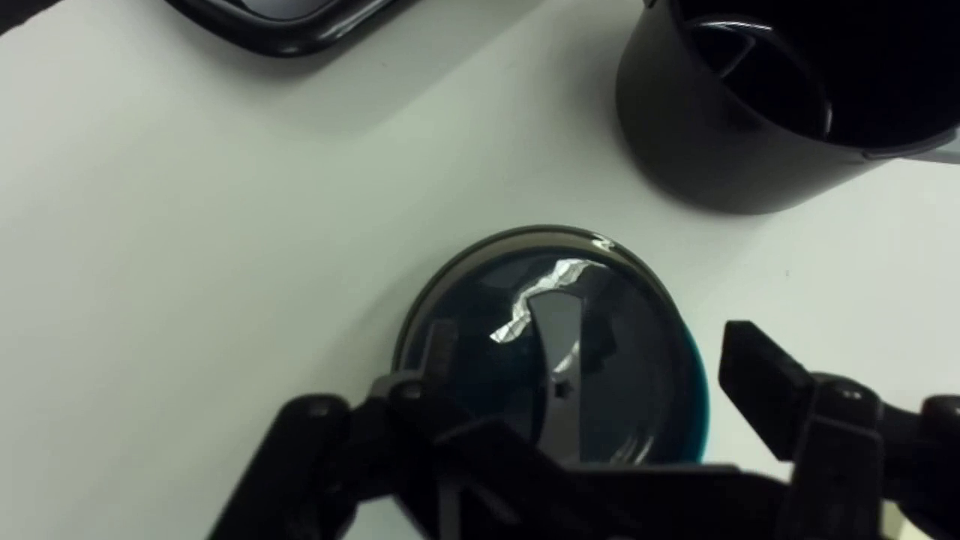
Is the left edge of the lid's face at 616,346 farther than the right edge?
No.
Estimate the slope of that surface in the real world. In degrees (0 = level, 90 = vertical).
3 degrees.
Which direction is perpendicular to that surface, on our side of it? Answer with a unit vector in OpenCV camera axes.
(0.11, -0.21, -0.97)
